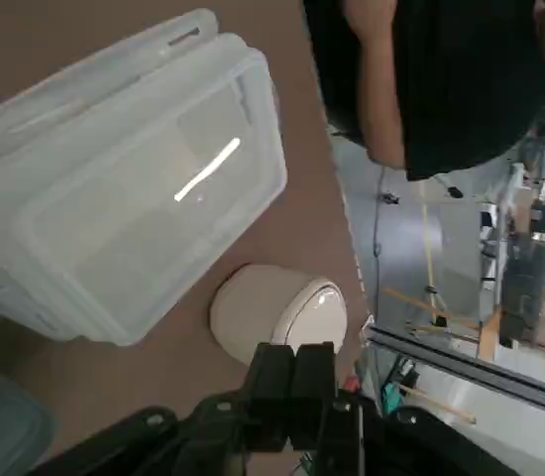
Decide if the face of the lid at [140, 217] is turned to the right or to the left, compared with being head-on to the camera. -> Right.
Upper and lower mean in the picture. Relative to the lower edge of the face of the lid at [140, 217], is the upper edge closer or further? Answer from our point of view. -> Closer.
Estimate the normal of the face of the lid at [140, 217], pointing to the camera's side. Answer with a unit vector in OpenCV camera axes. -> [0.80, 0.23, -0.55]
